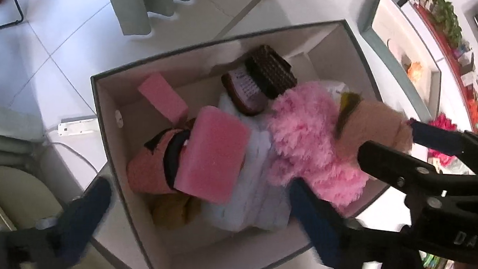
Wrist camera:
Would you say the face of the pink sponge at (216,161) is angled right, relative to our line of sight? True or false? True.
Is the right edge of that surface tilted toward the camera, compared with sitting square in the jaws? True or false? False.
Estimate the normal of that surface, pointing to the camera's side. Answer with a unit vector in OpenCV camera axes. [0.55, -0.01, -0.83]
